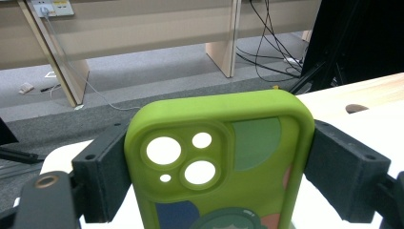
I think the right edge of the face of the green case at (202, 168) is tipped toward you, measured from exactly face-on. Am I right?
Nope
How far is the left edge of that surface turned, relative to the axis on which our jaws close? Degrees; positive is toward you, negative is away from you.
7
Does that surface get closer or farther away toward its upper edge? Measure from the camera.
Closer
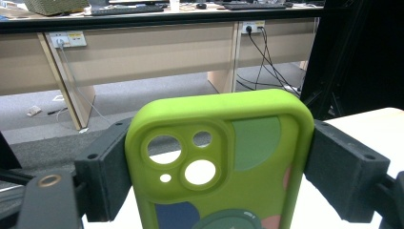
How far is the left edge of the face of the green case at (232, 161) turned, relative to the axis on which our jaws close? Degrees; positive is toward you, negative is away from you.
6
